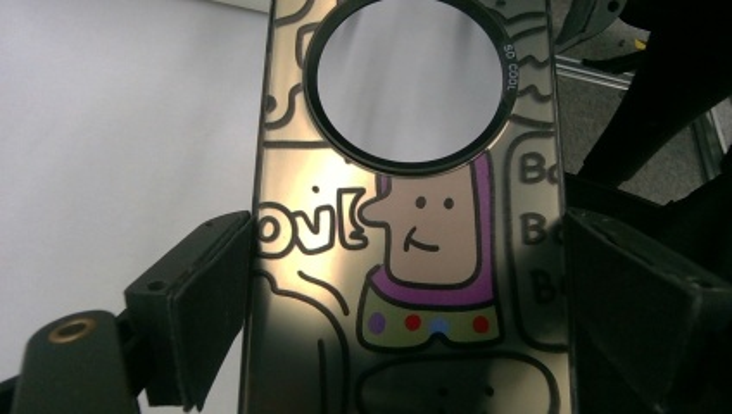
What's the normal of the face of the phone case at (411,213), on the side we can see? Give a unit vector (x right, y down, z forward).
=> [-0.03, -0.19, -0.98]
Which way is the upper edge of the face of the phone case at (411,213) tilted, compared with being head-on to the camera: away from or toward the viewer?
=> away
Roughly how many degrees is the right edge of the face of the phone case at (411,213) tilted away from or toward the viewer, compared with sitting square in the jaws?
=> 2 degrees toward
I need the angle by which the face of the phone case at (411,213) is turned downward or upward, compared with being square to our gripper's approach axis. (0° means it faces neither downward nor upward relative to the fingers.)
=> 28 degrees up
